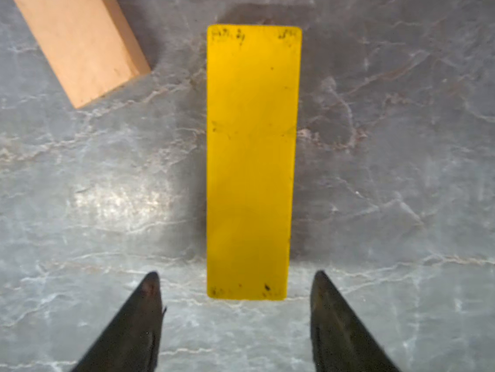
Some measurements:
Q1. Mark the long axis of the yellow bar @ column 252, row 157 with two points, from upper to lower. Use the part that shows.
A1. column 259, row 25 and column 245, row 300

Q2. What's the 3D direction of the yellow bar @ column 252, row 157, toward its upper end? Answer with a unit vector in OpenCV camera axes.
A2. x=0.05, y=-0.94, z=-0.34

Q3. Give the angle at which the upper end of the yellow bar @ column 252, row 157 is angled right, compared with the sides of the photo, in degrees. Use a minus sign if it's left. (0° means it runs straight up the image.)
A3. 3

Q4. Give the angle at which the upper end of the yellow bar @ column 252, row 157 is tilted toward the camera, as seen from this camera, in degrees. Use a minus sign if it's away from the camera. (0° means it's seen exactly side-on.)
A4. 18

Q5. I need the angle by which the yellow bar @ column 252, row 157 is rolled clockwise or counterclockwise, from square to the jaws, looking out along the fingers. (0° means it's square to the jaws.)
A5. Clockwise by 2°.

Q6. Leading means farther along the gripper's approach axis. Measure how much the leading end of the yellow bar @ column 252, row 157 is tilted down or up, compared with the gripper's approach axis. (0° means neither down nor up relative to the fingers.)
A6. Up by 73°.

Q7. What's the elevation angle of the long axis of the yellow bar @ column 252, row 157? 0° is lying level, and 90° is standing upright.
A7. 2°.

